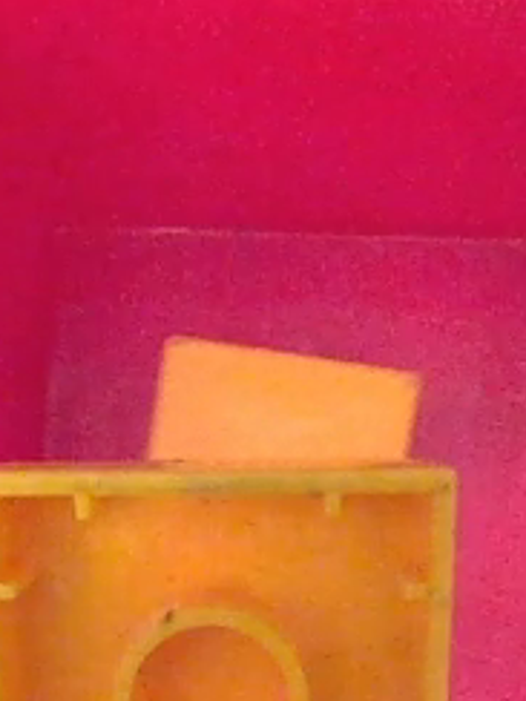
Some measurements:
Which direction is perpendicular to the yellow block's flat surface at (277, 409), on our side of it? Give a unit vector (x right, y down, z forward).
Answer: x=-0.07, y=-0.23, z=-0.97
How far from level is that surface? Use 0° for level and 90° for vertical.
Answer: 2 degrees.
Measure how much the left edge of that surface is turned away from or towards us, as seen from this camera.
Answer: 3 degrees away.
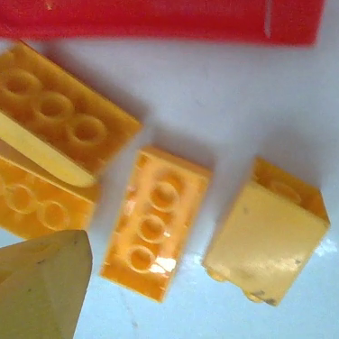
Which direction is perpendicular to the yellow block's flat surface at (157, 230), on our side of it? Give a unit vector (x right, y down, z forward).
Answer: x=-0.33, y=0.25, z=-0.91
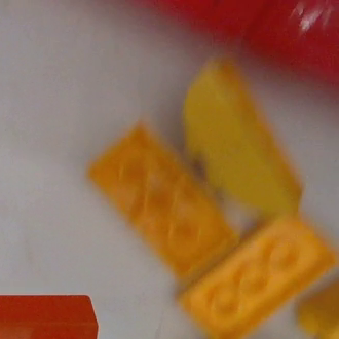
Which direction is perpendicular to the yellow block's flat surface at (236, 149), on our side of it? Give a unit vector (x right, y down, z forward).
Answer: x=-0.27, y=0.24, z=-0.93
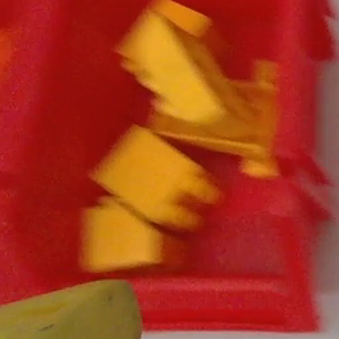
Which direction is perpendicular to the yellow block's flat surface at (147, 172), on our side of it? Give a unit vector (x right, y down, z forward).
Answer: x=-0.43, y=-0.27, z=-0.86
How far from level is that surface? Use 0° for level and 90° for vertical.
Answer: 2 degrees.
